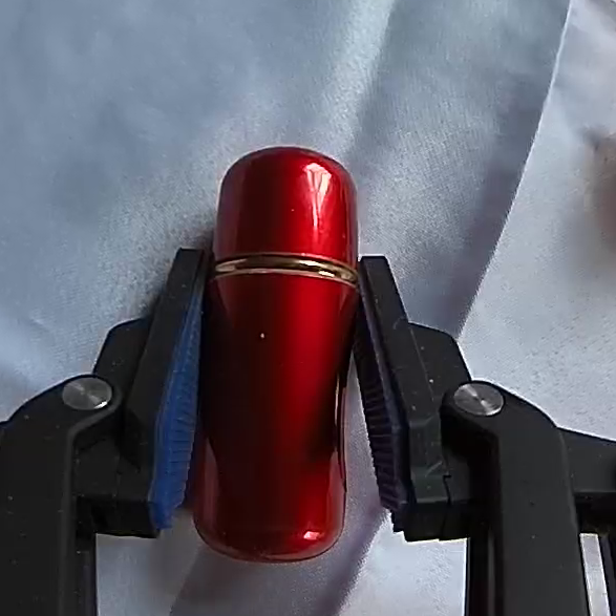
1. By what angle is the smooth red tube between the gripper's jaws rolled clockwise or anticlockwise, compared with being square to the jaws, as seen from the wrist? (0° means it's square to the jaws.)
5° clockwise
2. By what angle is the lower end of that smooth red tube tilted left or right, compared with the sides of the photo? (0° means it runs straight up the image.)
4° left
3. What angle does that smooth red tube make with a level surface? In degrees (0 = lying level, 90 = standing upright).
4°
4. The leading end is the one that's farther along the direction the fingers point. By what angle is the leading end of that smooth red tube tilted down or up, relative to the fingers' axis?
52° up
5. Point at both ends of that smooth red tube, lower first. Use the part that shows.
[260, 562] and [289, 146]
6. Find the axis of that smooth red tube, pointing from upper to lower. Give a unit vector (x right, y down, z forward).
[-0.06, 0.99, -0.10]
